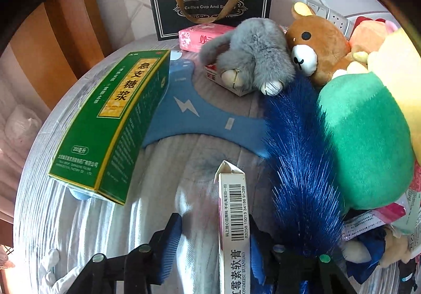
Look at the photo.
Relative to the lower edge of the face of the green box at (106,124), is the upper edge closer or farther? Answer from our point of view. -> Farther
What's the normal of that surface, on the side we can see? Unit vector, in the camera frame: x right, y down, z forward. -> x=0.13, y=-0.49, z=-0.86
